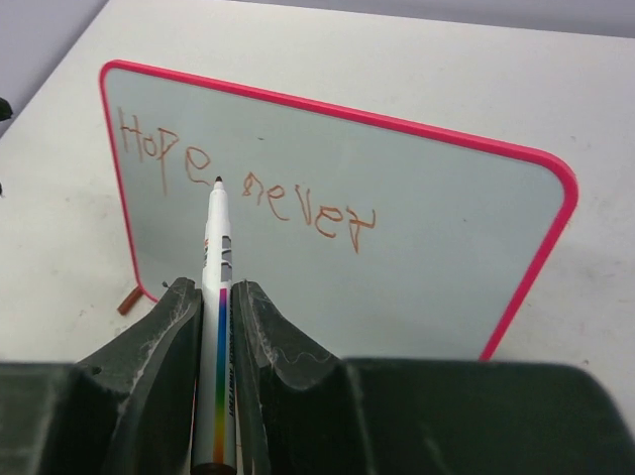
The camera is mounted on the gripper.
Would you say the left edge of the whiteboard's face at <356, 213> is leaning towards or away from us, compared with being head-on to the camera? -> away from us
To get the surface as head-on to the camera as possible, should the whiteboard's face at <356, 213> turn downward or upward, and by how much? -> turn it 30° upward
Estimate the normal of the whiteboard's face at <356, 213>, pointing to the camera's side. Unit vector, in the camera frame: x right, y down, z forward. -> [-0.41, 0.50, -0.76]
